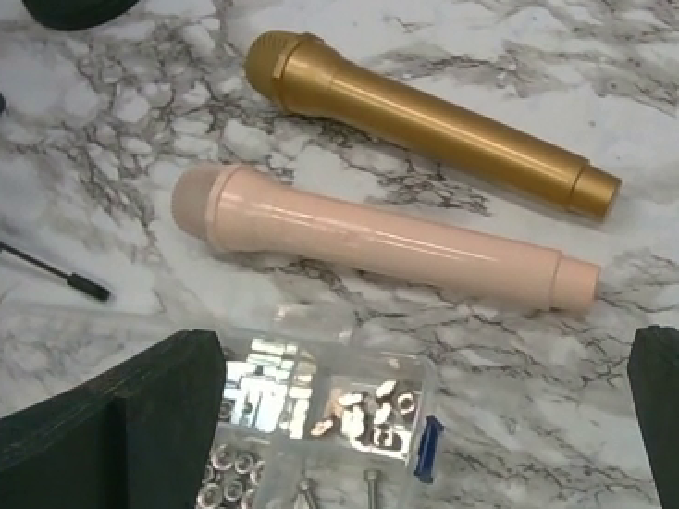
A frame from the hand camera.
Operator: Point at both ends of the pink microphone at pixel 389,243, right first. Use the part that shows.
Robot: 594,293 and 174,191
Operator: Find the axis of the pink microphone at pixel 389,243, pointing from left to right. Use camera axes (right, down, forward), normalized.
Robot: [0.92, 0.23, -0.32]
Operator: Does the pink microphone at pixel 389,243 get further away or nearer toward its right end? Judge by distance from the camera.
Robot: Nearer.
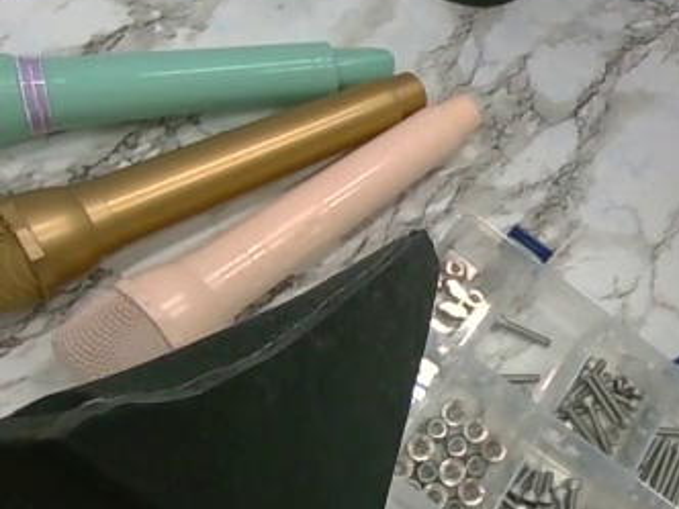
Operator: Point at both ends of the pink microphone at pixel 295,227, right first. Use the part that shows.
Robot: 477,109 and 71,373
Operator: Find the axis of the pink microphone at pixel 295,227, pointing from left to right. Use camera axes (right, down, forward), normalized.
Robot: [0.71, -0.54, 0.45]
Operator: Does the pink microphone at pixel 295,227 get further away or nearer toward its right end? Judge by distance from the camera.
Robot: Further away.
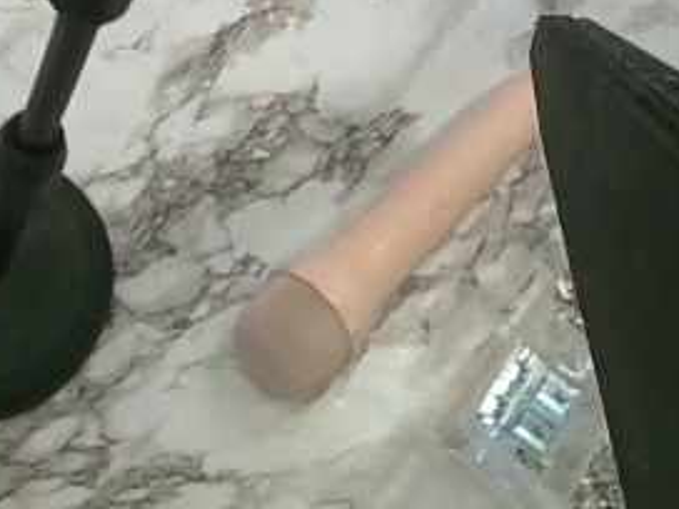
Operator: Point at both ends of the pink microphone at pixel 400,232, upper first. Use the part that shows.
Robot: 539,89 and 253,382
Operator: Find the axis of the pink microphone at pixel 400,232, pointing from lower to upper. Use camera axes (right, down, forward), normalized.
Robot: [0.60, -0.56, 0.58]
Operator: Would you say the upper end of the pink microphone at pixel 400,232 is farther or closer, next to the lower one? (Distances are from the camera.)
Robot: Farther.
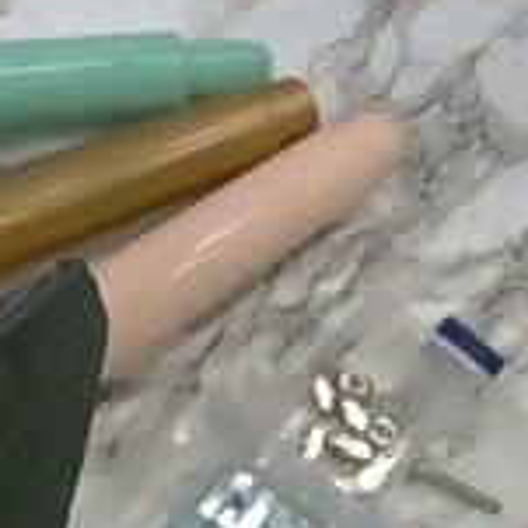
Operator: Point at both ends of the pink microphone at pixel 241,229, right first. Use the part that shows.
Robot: 396,127 and 78,335
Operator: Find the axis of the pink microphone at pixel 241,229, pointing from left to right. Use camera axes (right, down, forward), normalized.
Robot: [0.73, -0.50, 0.47]
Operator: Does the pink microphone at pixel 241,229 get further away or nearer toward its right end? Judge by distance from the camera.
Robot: Further away.
